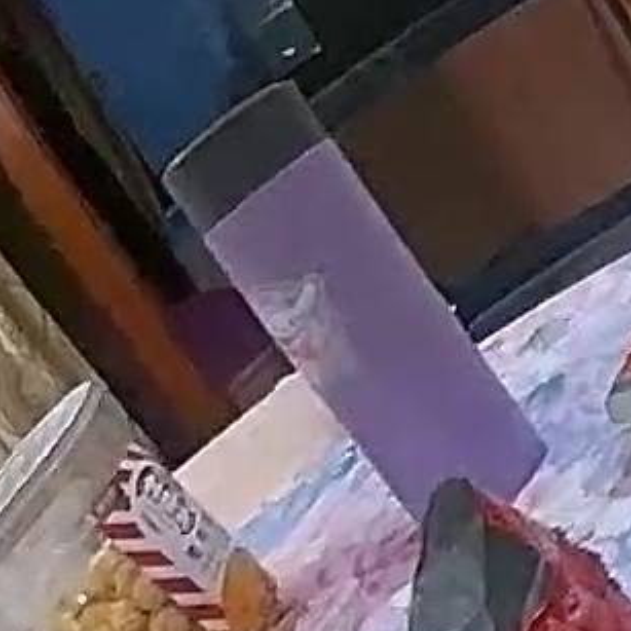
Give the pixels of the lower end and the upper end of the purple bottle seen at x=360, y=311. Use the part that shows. x=501, y=507 and x=227, y=115
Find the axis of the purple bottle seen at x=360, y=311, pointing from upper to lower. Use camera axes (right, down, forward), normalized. [0.60, 0.80, 0.06]
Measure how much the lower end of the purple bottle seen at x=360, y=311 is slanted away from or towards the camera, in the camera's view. Away by 5 degrees.
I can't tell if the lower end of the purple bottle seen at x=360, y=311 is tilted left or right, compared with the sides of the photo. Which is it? Right.
